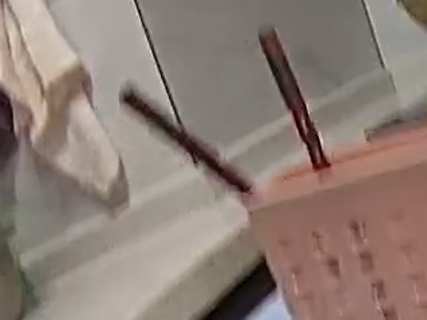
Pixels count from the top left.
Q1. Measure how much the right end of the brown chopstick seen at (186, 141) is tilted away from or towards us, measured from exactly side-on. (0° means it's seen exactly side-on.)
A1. Away from us by 4°

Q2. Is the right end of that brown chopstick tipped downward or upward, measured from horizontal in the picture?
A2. Downward

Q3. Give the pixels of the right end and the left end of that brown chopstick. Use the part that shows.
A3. (251, 193) and (121, 90)

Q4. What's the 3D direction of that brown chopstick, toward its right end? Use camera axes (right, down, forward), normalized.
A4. (0.76, 0.64, 0.11)

